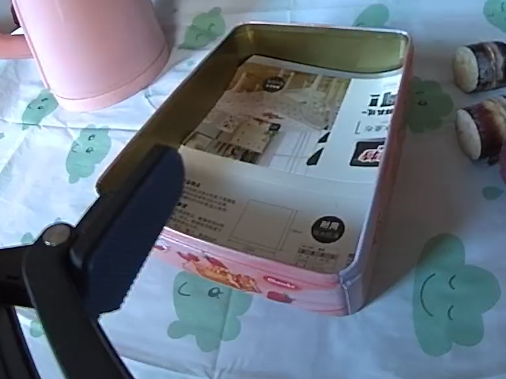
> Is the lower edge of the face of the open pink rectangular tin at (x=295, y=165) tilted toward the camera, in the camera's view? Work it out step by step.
Normal (right, down, forward): [-0.23, -0.61, -0.76]
Result: Yes
